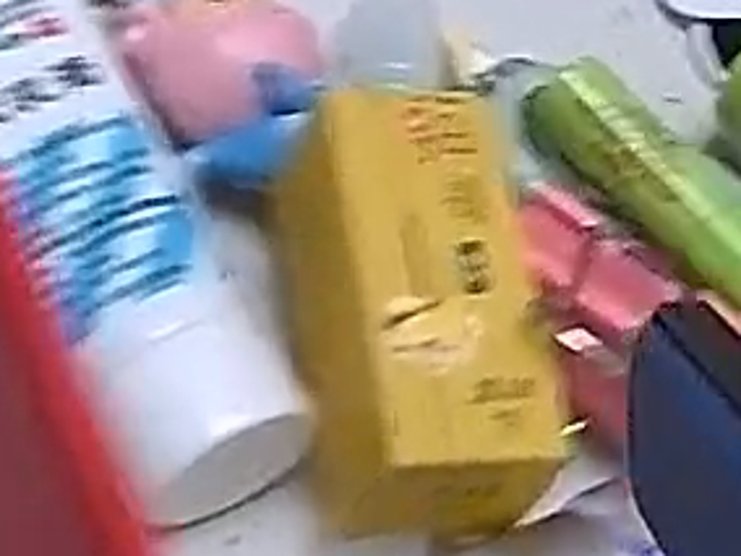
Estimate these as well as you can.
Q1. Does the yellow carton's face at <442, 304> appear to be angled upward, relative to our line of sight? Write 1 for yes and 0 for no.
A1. 1

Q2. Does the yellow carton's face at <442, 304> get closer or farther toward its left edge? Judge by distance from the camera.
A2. closer

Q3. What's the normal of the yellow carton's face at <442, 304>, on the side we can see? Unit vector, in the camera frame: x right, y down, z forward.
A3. [0.31, -0.48, -0.82]

